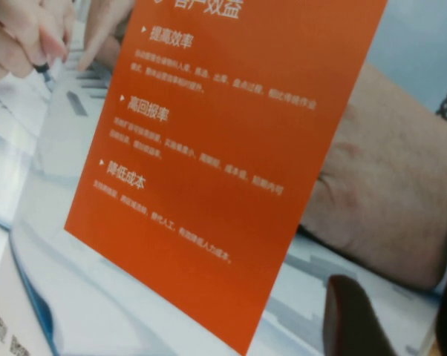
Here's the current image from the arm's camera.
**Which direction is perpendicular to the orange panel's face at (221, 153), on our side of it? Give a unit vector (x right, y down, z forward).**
[-0.55, -0.10, -0.83]

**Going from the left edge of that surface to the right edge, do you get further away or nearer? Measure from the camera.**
nearer

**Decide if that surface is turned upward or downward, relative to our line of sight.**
upward

